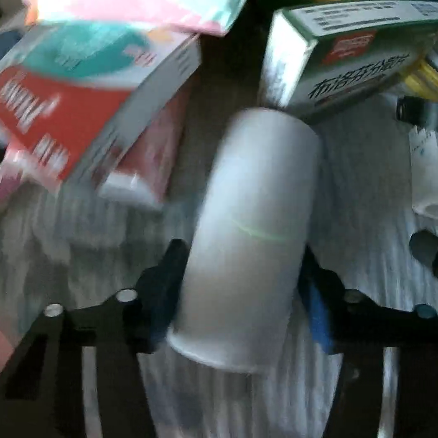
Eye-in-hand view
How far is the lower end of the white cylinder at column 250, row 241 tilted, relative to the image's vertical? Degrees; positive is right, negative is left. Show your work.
Ends: lower column 218, row 367; upper column 278, row 111
Result: -13
